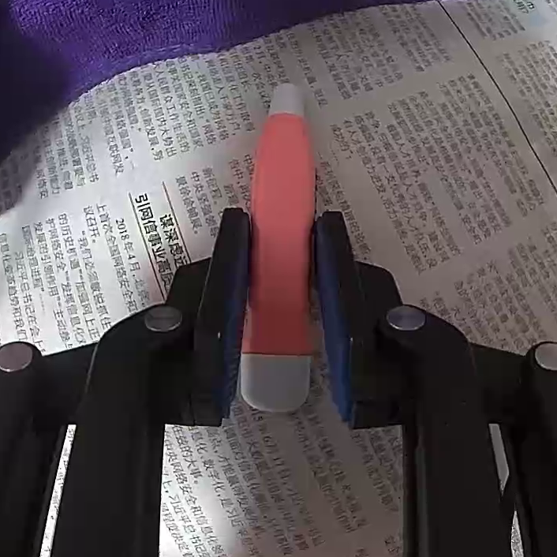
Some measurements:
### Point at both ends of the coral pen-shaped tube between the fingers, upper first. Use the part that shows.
(x=288, y=84) and (x=273, y=411)

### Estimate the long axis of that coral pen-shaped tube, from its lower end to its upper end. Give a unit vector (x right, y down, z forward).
(0.05, -0.99, 0.11)

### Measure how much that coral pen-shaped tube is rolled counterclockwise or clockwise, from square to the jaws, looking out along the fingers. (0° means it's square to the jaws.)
clockwise by 4 degrees

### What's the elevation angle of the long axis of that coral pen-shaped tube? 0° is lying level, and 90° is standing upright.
2 degrees

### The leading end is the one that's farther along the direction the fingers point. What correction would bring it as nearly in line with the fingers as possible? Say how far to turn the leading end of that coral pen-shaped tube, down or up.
turn it down by 47 degrees

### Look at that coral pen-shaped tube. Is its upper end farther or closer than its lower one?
farther

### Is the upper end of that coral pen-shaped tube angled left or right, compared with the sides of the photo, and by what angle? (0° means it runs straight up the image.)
right by 3 degrees

